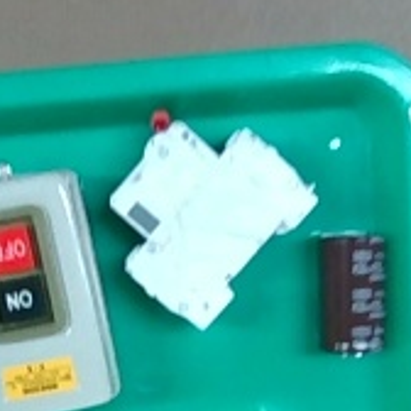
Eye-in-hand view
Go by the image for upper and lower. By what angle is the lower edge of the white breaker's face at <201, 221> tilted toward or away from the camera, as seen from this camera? 1° away
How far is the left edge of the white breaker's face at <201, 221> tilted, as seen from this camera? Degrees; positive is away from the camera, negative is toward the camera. -4
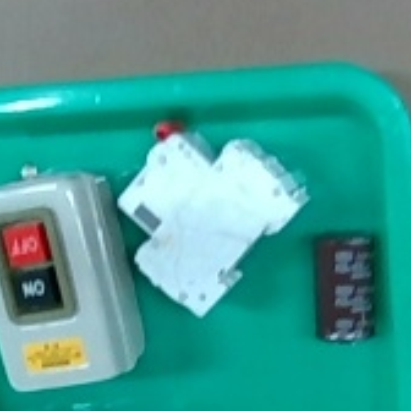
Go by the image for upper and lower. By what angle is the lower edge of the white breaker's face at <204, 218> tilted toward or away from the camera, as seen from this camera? 7° away
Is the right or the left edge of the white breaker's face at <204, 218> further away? left
